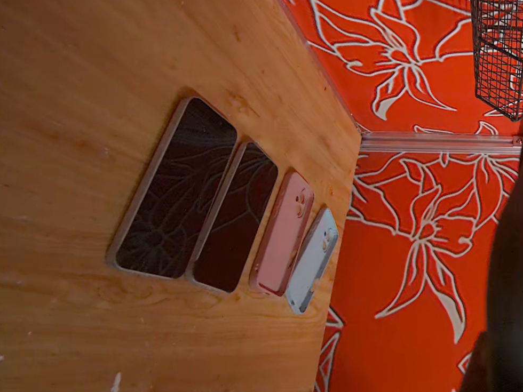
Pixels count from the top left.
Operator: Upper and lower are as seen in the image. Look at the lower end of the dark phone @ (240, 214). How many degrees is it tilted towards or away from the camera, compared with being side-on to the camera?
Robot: towards the camera by 17 degrees
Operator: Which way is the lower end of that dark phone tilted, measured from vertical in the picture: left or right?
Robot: left
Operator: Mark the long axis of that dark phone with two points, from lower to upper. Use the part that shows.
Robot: (209, 290) and (267, 146)
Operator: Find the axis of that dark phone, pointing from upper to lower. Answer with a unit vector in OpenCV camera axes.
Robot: (-0.27, 0.90, -0.33)
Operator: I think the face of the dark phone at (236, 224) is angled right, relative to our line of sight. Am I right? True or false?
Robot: true
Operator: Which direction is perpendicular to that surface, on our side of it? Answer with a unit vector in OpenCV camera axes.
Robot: (0.84, 0.05, -0.54)
